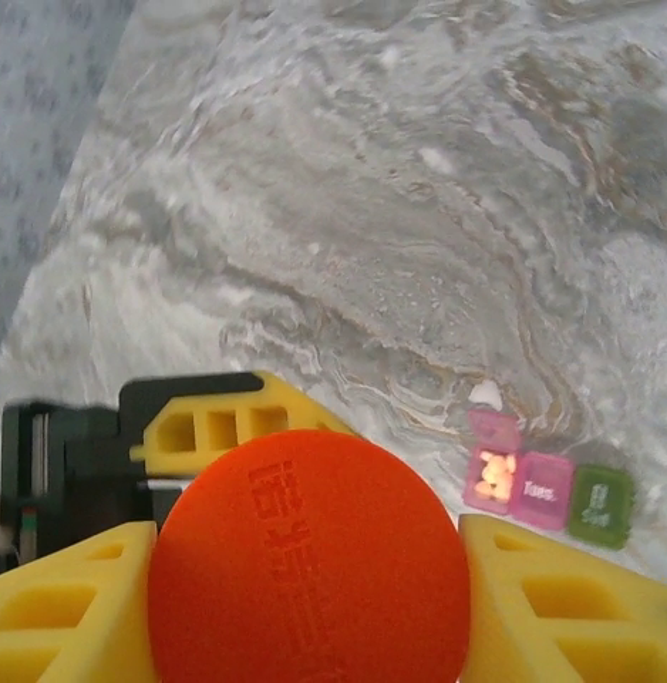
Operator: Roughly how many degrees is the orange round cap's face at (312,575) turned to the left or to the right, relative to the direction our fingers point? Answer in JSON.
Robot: {"direction": "right", "degrees": 2}
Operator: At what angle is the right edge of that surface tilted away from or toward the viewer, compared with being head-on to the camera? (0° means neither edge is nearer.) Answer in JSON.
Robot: {"direction": "away", "degrees": 2}
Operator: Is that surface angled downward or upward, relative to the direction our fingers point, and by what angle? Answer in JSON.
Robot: {"direction": "up", "degrees": 41}
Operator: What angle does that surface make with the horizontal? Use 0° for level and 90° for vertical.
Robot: 30°
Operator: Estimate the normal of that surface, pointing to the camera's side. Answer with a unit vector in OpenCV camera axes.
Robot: (0.07, -0.28, -0.96)
